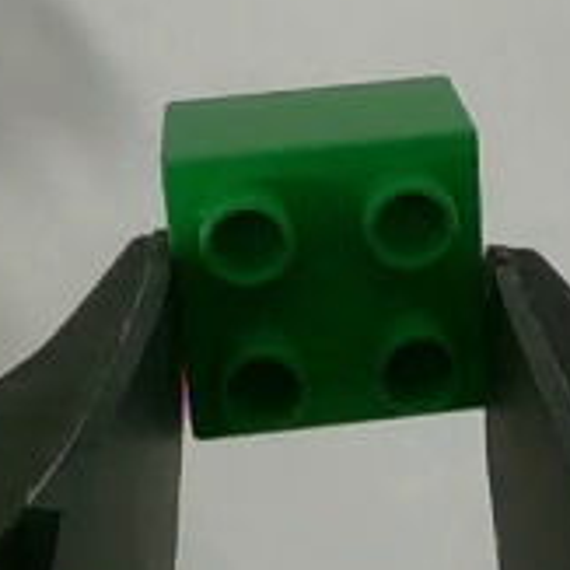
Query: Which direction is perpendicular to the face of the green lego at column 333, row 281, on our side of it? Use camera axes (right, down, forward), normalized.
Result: (0.00, 0.31, -0.95)
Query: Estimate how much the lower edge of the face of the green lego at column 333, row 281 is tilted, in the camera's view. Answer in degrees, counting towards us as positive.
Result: -18
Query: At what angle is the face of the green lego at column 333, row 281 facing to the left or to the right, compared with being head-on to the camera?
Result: To the right by 2°.
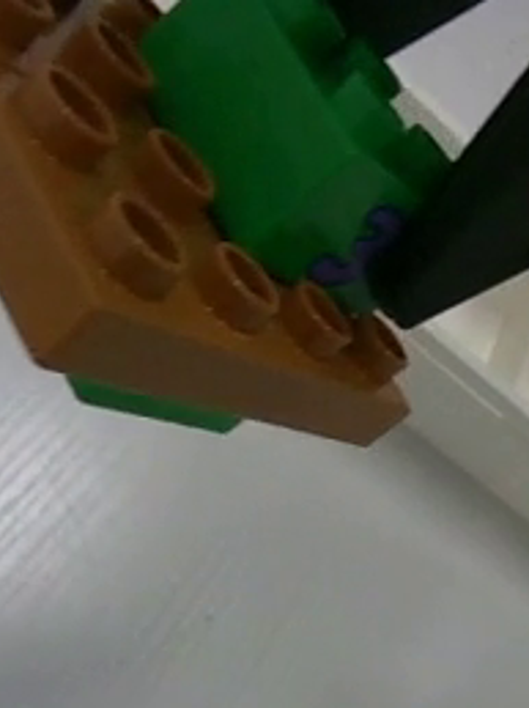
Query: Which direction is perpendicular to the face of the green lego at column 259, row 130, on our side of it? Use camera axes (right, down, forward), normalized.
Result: (-0.44, -0.18, -0.88)
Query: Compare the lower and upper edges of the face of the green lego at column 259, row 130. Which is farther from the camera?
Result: The upper edge.
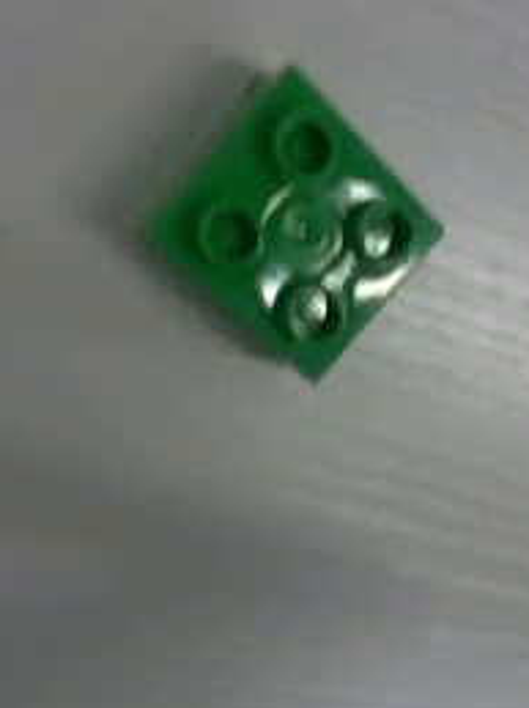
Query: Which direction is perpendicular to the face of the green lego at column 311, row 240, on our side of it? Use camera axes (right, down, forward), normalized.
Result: (0.15, 0.16, -0.98)
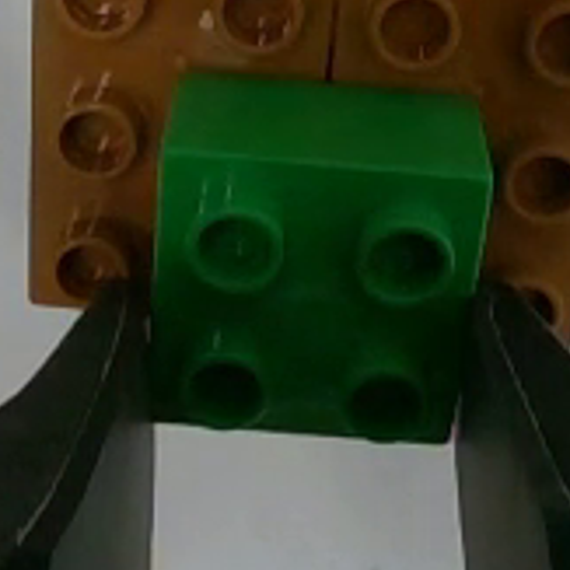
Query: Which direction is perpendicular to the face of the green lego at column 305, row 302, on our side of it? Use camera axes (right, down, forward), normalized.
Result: (-0.01, 0.49, -0.87)
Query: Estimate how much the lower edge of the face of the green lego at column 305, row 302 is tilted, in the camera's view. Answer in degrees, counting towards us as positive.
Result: -30
